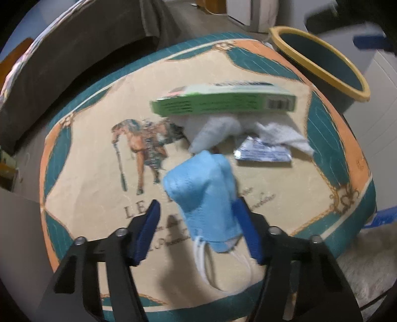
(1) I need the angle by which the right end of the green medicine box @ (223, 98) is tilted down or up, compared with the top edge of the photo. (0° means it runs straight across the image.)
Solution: 3 degrees up.
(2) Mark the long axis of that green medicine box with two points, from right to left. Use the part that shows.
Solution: (296, 100) and (150, 106)
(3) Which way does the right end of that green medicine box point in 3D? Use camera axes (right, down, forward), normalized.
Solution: (1.00, -0.09, -0.05)
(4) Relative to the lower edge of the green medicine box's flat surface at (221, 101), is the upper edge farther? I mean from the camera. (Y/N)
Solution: N
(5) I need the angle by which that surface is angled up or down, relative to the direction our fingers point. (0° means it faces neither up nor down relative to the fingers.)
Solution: 27 degrees down.
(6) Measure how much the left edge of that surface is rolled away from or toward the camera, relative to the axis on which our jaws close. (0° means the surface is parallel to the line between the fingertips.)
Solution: 1 degree away.
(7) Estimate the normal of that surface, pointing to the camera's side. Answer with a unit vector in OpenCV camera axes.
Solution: (-0.01, 0.65, -0.76)
